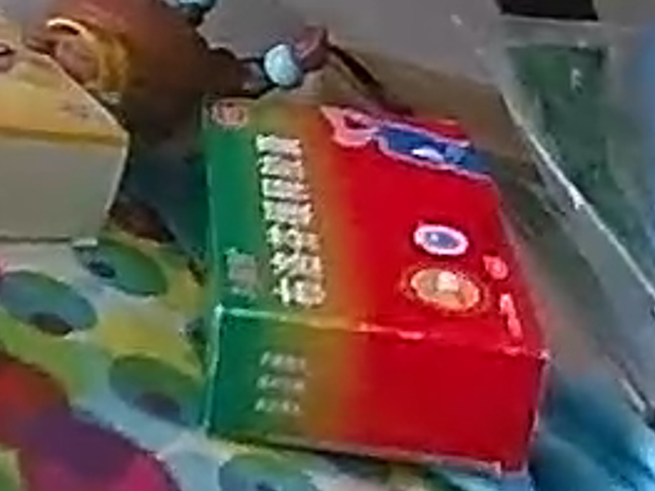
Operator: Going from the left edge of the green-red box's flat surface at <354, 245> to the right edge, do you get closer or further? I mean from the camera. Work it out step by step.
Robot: Normal (right, down, forward): (0.13, -0.87, -0.47)
Result: Further
